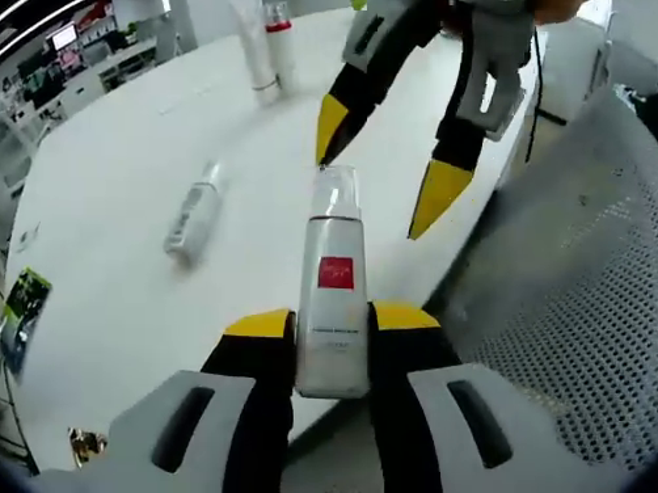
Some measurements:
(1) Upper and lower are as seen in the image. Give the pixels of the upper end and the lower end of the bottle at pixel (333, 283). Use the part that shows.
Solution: (337, 167) and (328, 398)
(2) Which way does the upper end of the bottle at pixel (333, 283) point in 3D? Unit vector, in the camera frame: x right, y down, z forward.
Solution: x=0.04, y=-0.84, z=0.54
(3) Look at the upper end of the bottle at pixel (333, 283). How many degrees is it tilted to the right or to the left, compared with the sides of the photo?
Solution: 2° right.
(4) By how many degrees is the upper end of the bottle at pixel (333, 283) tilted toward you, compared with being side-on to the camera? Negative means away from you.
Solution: -30
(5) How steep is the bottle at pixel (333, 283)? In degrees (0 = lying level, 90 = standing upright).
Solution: 2°.
